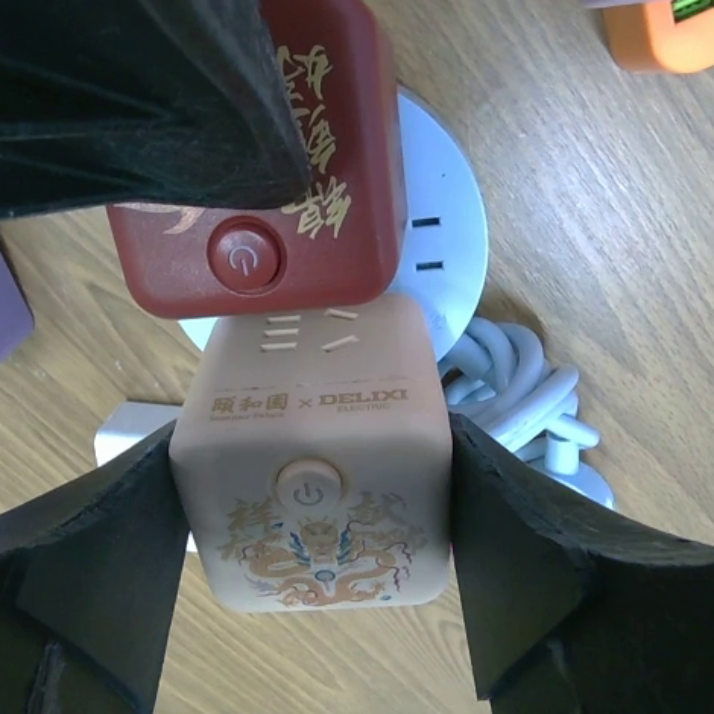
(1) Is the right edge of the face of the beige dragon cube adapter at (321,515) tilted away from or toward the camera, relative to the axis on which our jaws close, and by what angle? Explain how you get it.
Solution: Normal (right, down, forward): x=-0.01, y=0.51, z=-0.86
Line between the fingertips: x=1.00, y=-0.01, z=0.02
Result: Toward by 2°
